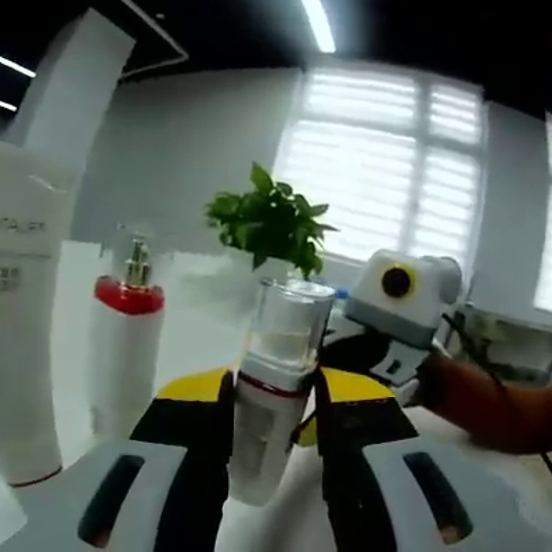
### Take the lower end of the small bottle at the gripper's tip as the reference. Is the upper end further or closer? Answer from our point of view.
Closer

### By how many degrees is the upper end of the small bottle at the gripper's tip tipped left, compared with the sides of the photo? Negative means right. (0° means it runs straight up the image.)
-13

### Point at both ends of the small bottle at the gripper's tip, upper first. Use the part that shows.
(297, 279) and (247, 503)

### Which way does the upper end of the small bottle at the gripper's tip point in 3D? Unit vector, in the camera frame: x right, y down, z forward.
(0.18, -0.98, -0.08)

